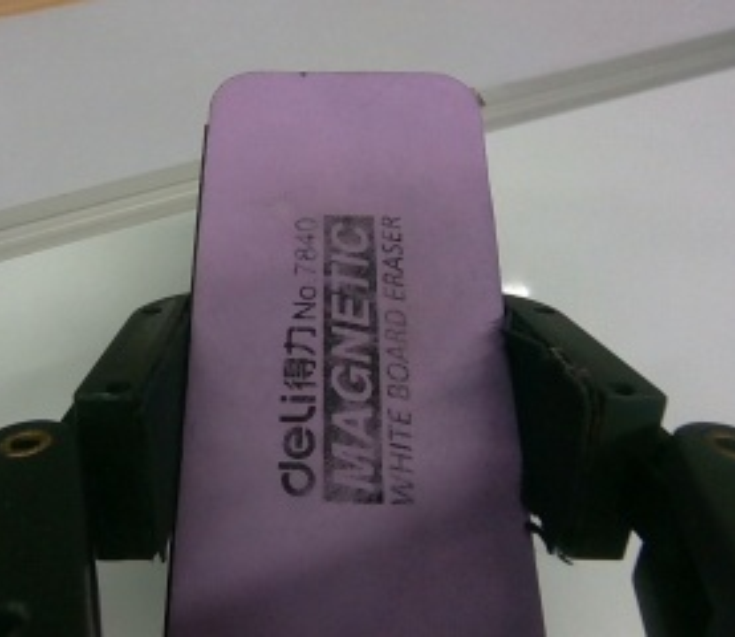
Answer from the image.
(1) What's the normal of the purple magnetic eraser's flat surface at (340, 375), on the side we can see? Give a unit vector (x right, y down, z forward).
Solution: (0.13, -0.35, -0.93)
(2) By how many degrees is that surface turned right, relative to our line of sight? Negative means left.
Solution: 6
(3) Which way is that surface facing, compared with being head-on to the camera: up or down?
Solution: Up.
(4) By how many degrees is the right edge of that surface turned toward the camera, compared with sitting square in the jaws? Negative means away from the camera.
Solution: 0
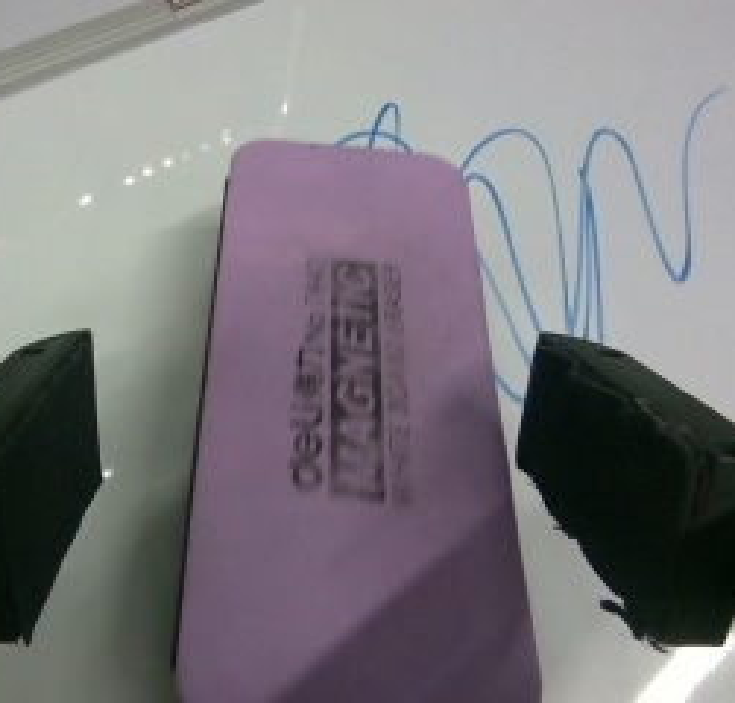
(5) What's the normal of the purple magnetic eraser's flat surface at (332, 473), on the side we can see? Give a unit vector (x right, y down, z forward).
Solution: (0.22, -0.46, -0.86)
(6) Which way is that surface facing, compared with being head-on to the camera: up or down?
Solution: Up.
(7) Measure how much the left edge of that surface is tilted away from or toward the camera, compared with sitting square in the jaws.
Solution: 3 degrees toward.
